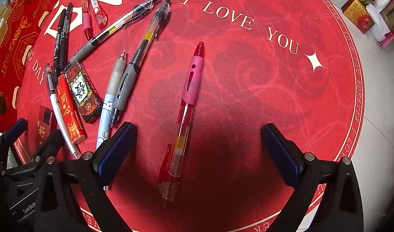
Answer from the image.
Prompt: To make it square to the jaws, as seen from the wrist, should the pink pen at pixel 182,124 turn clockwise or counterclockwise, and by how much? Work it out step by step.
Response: Ends: upper 202,41; lower 163,206
Axis, lower to upper (right, down, forward): (0.22, -0.97, 0.06)
Fingers: (0.01, -0.47, 0.88)
Result: Turn it counterclockwise by 15°.

